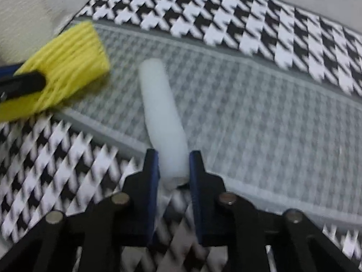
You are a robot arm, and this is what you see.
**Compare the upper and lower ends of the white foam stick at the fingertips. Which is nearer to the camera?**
Lower.

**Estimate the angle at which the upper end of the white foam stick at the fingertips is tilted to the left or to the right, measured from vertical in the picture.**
Left by 13°.

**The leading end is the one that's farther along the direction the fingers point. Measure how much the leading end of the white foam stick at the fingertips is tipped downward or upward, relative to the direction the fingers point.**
Up by 39°.

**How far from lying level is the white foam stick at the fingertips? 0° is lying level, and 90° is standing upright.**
2°.

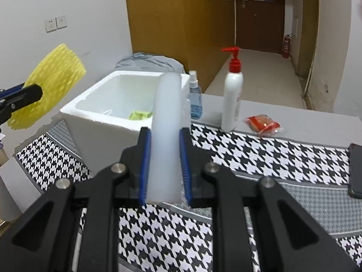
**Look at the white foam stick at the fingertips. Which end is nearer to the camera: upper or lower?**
Lower.

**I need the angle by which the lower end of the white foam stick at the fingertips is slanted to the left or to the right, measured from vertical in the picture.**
Left by 1°.

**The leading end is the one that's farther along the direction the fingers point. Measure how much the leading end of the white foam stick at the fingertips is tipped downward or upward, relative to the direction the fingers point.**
Up by 36°.

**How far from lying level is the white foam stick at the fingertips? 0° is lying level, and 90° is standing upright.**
25°.

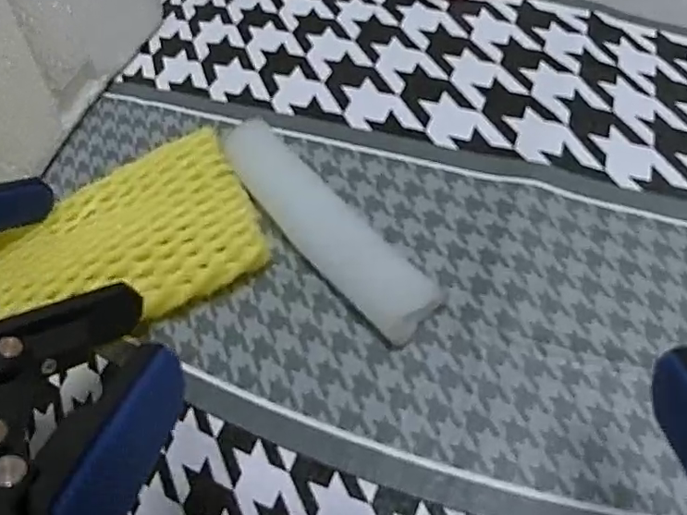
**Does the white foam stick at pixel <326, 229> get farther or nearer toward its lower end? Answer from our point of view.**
Nearer.

